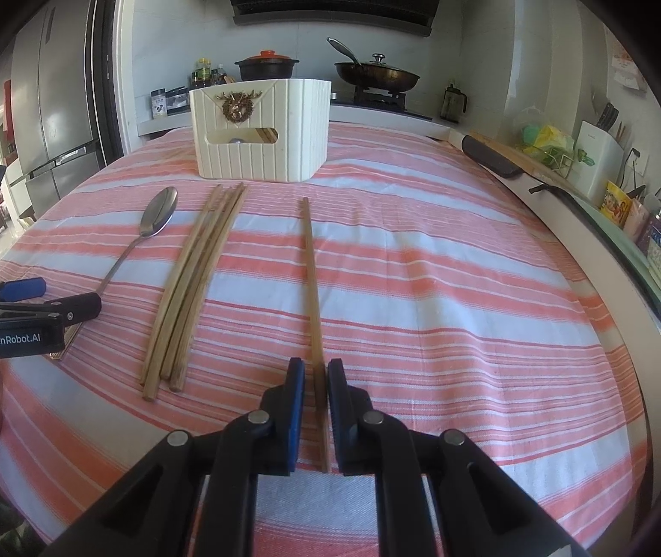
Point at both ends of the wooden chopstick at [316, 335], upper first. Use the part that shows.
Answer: [306, 197] and [326, 472]
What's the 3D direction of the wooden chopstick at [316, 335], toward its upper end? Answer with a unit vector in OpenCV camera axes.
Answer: (-0.10, -0.67, 0.74)
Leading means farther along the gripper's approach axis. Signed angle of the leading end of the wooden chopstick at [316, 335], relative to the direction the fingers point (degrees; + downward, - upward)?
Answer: -31
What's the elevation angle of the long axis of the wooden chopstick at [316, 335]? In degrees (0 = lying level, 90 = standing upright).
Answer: 1°.
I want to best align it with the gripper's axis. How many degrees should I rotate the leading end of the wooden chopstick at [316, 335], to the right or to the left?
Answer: Turn it 4° right.
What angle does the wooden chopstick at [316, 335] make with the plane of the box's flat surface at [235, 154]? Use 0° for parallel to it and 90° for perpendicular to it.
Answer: 72°.
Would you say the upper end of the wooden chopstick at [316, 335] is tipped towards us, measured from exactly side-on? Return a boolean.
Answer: False
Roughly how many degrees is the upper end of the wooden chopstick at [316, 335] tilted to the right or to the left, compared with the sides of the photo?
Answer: 4° left.
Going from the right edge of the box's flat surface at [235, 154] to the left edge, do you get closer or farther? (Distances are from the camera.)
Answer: Farther.
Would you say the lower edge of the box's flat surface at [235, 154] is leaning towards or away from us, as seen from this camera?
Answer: Away.
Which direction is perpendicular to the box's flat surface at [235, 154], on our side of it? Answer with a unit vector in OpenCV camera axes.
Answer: (-0.21, 0.65, -0.73)
